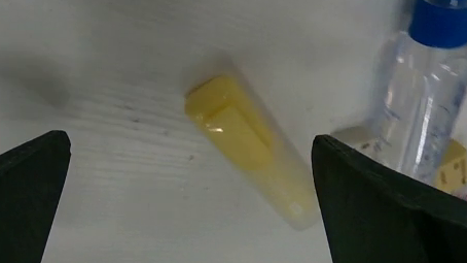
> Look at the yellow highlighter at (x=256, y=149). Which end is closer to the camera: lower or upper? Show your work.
Ends: upper (x=201, y=83); lower (x=316, y=221)
Axis, lower to upper (right, down, forward): x=-0.46, y=-0.53, z=-0.71
Result: the upper end
